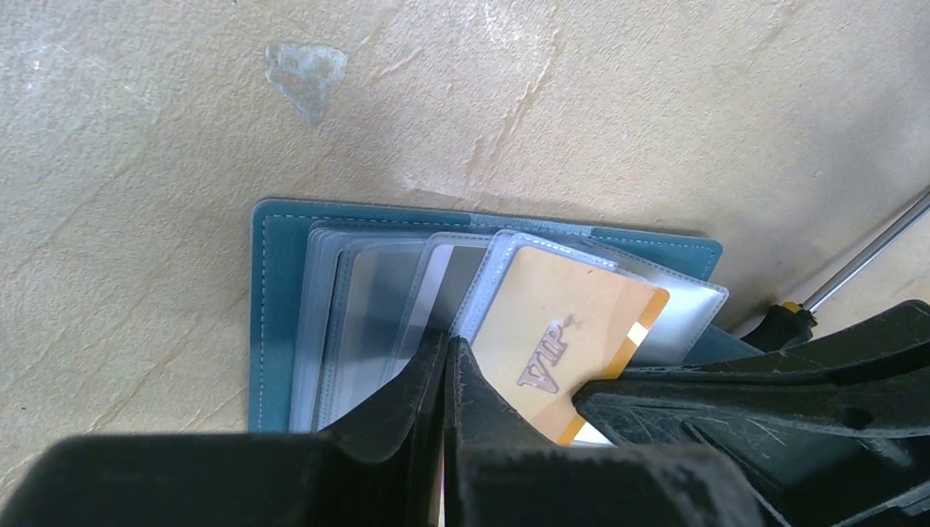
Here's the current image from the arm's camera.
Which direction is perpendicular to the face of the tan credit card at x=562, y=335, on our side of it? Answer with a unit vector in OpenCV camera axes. x=0.14, y=0.51, z=-0.85
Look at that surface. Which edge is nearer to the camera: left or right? the left edge
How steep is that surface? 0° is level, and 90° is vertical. 12 degrees
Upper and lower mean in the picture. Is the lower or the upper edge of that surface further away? the lower edge
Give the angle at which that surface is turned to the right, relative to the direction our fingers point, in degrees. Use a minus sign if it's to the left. 9
